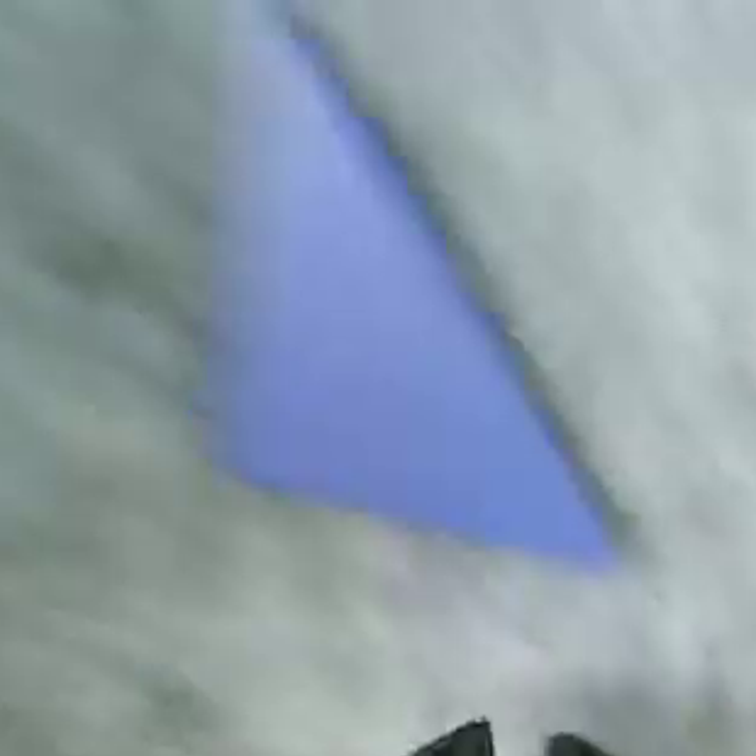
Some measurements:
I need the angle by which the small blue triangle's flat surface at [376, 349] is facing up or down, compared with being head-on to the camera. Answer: 8 degrees down
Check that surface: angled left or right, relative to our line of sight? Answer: left
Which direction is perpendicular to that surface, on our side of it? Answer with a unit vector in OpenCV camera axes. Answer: x=-0.14, y=0.16, z=-0.98
